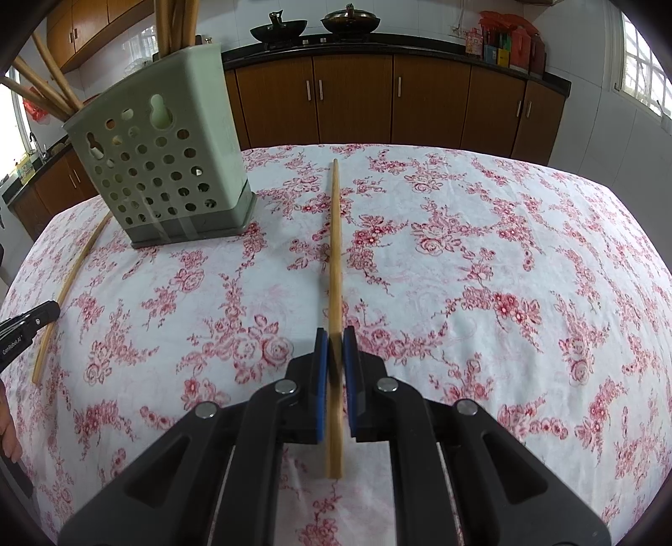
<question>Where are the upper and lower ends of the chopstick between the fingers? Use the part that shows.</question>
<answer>(335,159) and (334,479)</answer>
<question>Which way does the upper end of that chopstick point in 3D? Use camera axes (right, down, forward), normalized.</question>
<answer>(0.00, -0.77, 0.63)</answer>
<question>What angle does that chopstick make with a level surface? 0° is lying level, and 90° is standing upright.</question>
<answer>0 deg</answer>
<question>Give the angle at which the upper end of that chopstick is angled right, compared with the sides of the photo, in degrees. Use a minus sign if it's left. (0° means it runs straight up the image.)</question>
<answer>0</answer>
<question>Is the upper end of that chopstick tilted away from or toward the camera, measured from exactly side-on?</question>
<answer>away</answer>
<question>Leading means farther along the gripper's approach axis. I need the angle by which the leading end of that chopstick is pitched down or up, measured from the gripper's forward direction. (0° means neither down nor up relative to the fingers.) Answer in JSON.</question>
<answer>{"direction": "up", "degrees": 36}</answer>
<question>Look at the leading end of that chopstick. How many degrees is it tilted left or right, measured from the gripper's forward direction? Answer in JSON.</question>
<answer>{"direction": "none", "degrees": 0}</answer>
